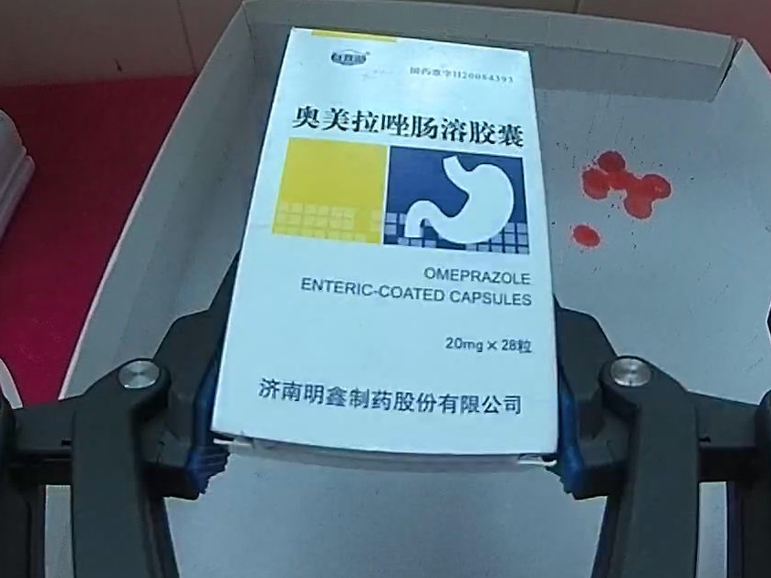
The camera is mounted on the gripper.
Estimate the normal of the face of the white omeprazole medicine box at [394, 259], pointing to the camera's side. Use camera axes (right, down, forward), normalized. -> [0.07, -0.32, -0.94]
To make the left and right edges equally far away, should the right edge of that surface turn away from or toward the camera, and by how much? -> turn it 5° toward the camera
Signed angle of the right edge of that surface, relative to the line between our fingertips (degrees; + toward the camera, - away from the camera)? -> -3
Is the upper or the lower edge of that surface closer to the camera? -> the lower edge
